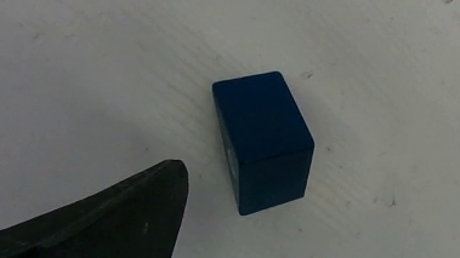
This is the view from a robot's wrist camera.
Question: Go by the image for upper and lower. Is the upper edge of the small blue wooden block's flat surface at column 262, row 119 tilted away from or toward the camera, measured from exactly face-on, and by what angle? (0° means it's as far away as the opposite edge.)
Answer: Away by 35°.

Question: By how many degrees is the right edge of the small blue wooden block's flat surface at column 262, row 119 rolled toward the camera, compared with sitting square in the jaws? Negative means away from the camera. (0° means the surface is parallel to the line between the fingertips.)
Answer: -8

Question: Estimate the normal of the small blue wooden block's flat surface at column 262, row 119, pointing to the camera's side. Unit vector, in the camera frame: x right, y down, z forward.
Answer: x=-0.04, y=-0.56, z=-0.83

